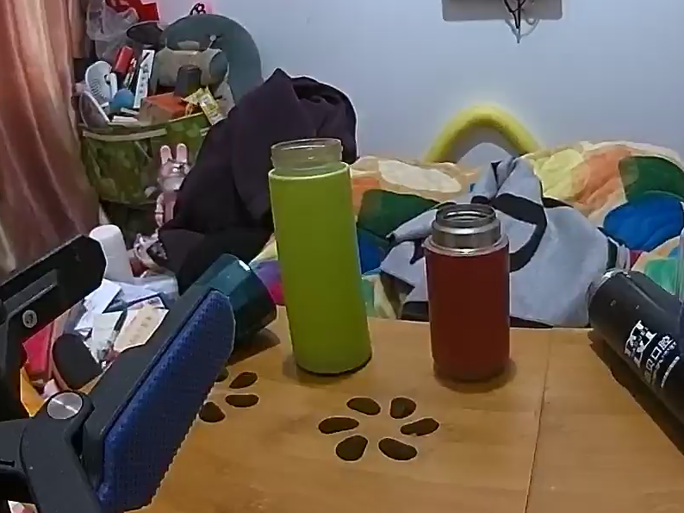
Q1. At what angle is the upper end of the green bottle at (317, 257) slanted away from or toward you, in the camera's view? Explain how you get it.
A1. Ends: upper (304, 139); lower (335, 374)
Axis, lower to upper (right, down, forward): [-0.10, -0.94, -0.32]
Result: Toward me by 20 degrees

